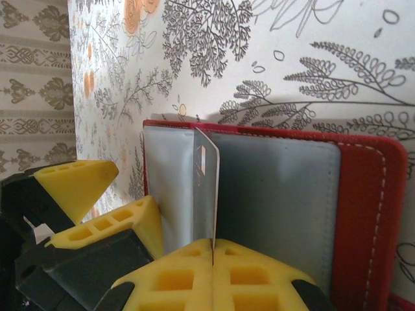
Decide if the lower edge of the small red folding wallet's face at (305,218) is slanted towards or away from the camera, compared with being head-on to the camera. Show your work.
Normal (right, down, forward): x=-0.78, y=0.10, z=-0.62
Result: away from the camera
